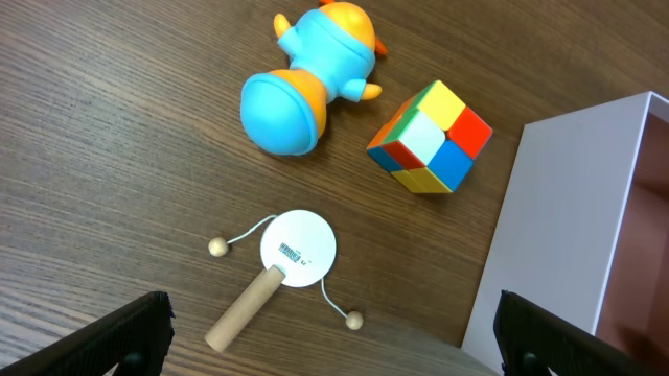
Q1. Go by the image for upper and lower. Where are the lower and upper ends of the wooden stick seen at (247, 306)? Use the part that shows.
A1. (210, 346) and (279, 270)

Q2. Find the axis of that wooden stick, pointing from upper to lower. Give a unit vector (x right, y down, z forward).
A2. x=-0.65, y=0.69, z=-0.31

